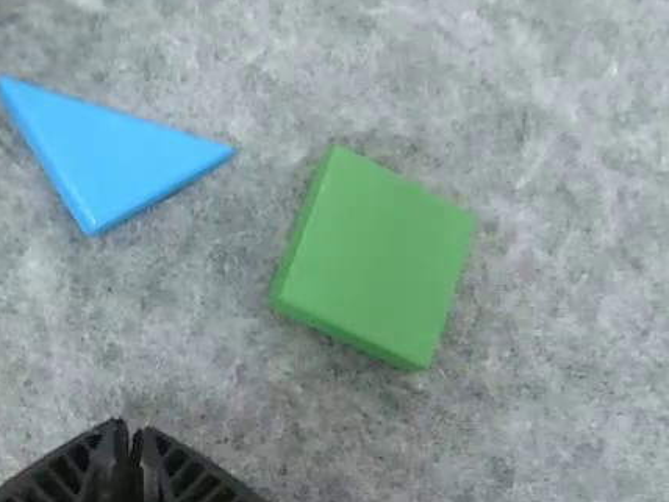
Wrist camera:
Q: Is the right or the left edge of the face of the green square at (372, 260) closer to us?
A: Left
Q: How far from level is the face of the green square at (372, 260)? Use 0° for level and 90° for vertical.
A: 1°
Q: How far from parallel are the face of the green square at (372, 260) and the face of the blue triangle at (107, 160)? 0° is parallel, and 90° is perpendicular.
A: 2°
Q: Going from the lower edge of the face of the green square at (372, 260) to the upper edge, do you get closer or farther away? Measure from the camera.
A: Farther away
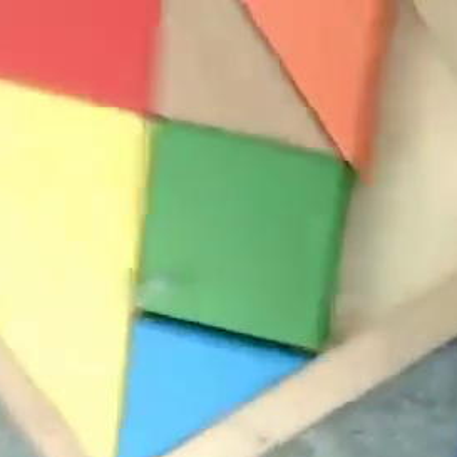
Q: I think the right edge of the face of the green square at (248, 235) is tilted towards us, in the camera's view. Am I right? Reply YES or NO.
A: YES
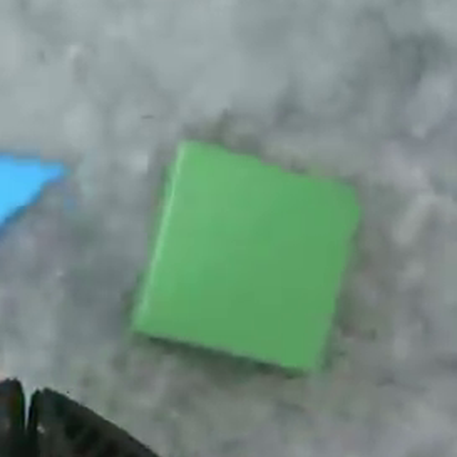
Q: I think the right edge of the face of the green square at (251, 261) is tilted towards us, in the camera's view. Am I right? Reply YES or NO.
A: NO
